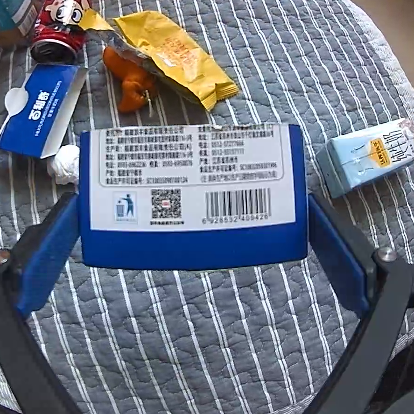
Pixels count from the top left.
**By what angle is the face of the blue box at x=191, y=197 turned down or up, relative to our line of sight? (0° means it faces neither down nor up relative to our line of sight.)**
2° down

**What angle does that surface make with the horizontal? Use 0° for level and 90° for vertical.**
12°

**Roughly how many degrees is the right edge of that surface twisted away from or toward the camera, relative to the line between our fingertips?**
1° toward the camera

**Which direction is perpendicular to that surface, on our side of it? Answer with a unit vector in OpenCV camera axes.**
[0.04, 0.06, -1.00]

